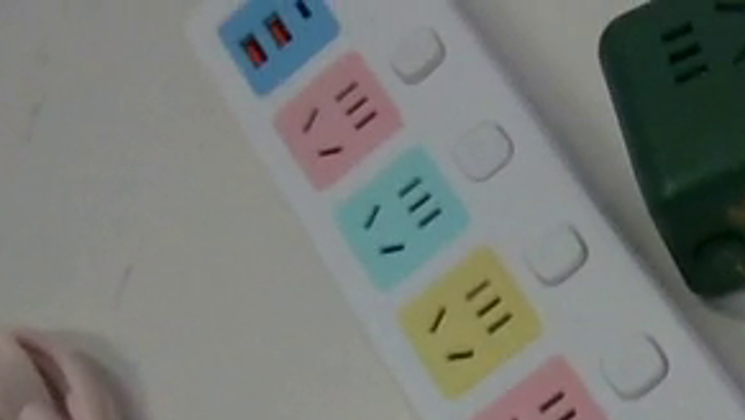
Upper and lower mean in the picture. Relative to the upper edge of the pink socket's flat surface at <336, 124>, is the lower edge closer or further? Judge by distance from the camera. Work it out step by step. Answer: Normal (right, down, forward): x=-0.49, y=-0.44, z=-0.75
Result: Closer.
